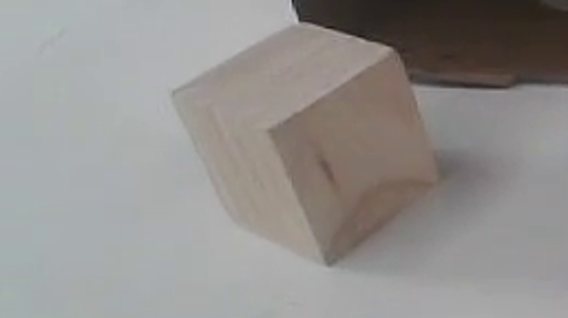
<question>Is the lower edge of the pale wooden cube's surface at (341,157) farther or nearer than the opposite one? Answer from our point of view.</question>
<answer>farther</answer>
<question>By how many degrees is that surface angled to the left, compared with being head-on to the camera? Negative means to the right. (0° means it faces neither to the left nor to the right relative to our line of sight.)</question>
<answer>-39</answer>
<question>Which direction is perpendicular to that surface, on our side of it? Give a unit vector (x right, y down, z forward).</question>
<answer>[0.57, 0.24, -0.78]</answer>
